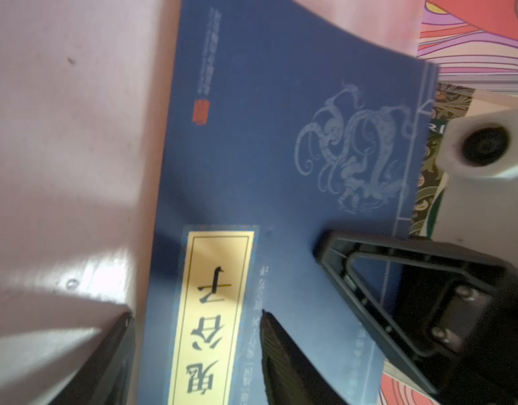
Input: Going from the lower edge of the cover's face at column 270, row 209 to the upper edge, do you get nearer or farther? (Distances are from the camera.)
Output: nearer
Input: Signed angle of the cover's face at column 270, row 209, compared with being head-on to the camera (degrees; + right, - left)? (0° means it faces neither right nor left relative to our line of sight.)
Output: 38
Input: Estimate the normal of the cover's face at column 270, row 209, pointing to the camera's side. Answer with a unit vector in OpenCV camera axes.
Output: [0.56, 0.18, -0.81]
